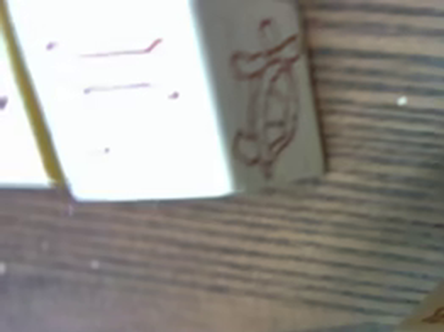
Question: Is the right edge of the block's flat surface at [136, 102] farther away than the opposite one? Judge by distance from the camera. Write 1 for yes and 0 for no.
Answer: 0

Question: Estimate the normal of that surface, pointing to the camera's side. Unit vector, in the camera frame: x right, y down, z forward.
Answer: (-0.60, 0.12, -0.79)

